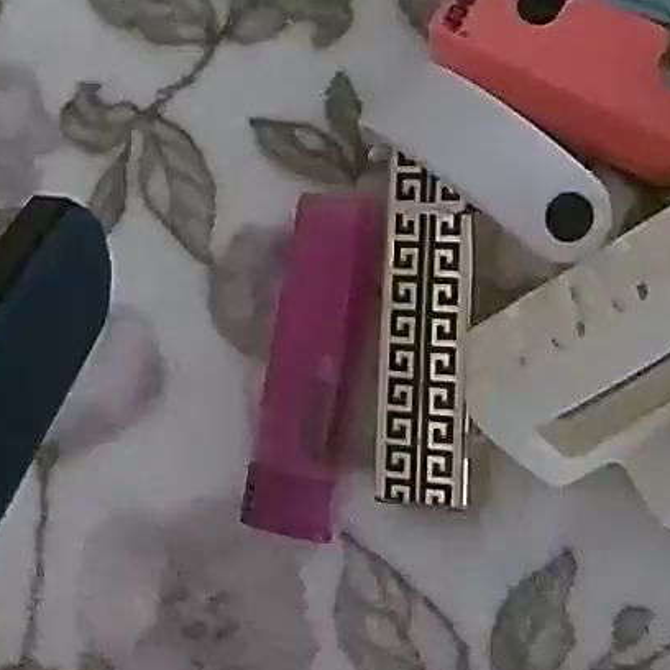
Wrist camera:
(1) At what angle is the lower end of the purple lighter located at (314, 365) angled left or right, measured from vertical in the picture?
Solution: Left by 11 degrees
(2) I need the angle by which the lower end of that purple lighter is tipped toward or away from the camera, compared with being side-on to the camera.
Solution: Toward by 7 degrees
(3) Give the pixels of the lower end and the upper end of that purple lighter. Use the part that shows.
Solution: (281, 536) and (349, 194)
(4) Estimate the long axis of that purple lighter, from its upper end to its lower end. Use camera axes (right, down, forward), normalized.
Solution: x=-0.20, y=0.97, z=-0.15
